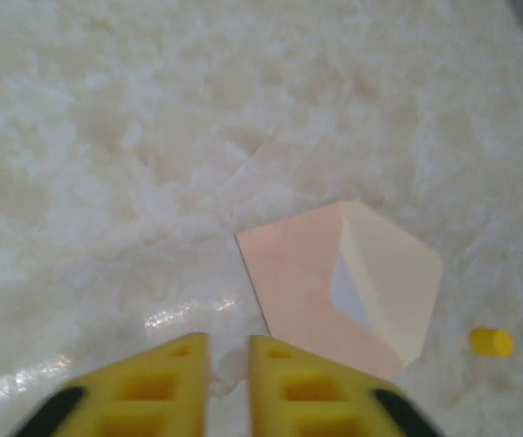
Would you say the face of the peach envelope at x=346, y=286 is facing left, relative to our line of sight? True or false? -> False
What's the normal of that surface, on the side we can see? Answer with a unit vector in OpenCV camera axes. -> x=0.40, y=-0.26, z=-0.88
